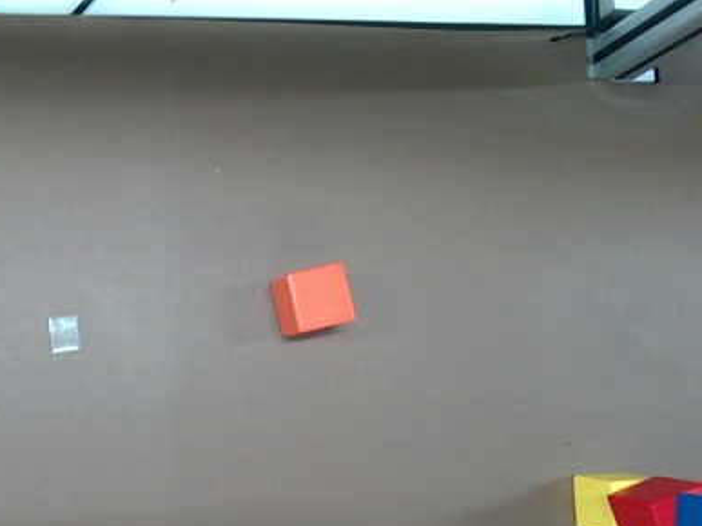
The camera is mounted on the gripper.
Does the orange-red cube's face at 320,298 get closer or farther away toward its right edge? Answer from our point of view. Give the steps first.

Normal (right, down, forward): [0.34, -0.17, -0.92]
Result: Farther away.

